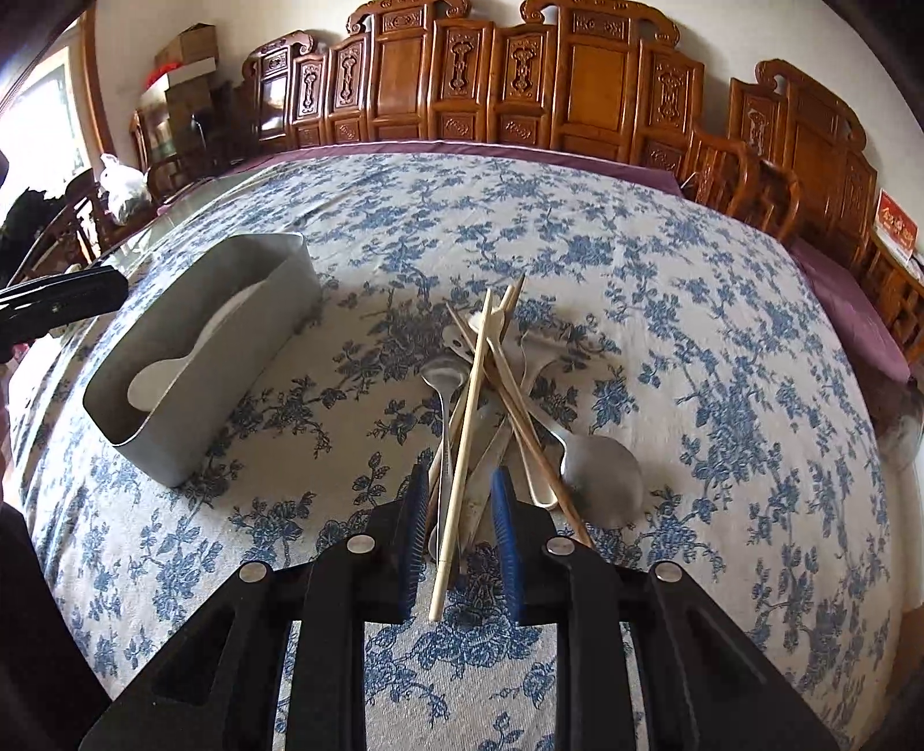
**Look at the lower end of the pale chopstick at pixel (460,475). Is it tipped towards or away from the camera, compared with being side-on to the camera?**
Towards

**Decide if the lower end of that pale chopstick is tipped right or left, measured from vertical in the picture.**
Left

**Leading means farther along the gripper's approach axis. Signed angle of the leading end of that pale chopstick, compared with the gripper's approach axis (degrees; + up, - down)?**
45

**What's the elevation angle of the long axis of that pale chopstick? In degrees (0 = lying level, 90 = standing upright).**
7°

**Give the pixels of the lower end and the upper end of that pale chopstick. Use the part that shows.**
(434,621) and (484,326)

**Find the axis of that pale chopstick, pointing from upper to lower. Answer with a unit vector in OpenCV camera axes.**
[-0.15, 0.83, -0.54]

